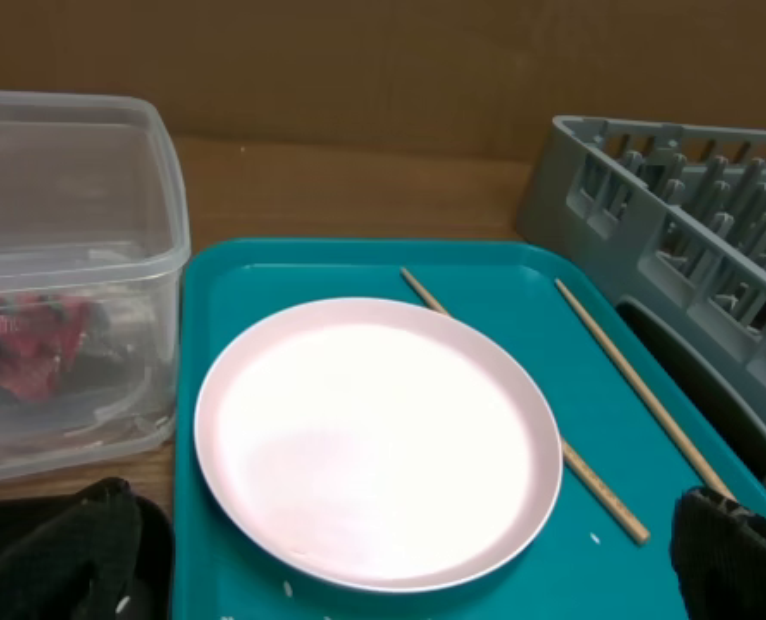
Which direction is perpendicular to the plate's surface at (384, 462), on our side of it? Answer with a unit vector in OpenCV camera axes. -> (0.16, -0.76, -0.62)
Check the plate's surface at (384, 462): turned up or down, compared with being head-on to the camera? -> Up.
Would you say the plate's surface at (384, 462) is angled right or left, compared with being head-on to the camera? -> Right.
